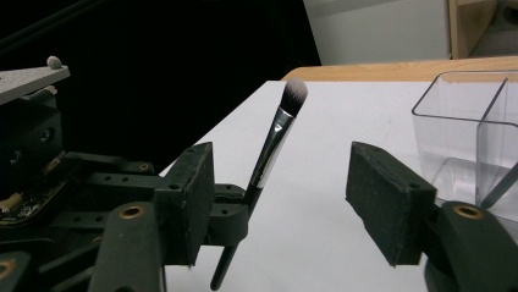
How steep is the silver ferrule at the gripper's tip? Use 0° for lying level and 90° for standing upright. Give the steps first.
Ends: upper [287, 111]; lower [255, 186]
Axis, lower to upper (right, down, forward): (0.32, -0.80, -0.50)
Up: (-0.43, -0.74, -0.52)
Result: 46 degrees.
